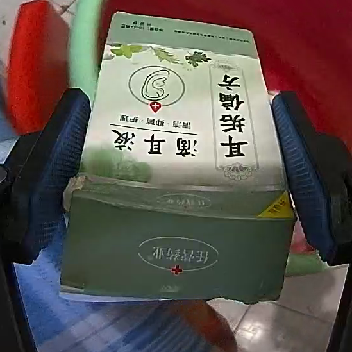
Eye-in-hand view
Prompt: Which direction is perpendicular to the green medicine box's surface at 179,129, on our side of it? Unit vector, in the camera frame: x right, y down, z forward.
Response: x=0.10, y=-0.48, z=-0.87

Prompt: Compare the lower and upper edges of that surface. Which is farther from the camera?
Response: The upper edge

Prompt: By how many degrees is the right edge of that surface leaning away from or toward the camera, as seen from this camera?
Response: Away from the camera by 8°

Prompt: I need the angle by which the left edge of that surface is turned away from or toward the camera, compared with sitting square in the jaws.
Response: Toward the camera by 6°

